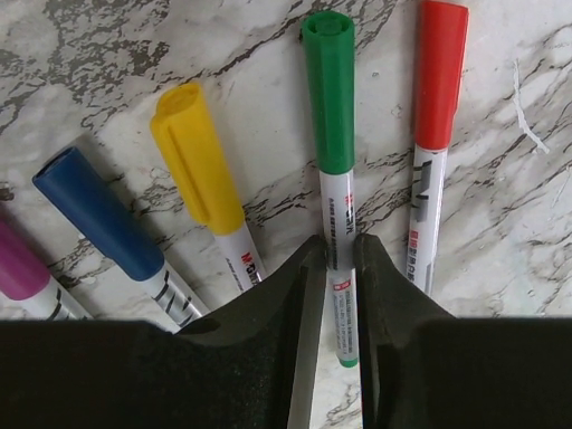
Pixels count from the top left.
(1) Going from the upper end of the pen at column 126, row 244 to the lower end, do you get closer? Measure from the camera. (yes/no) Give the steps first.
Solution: Ends: lower column 199, row 319; upper column 46, row 161
Axis, upper to lower (right, down, forward): x=0.39, y=0.68, z=0.62
Result: no
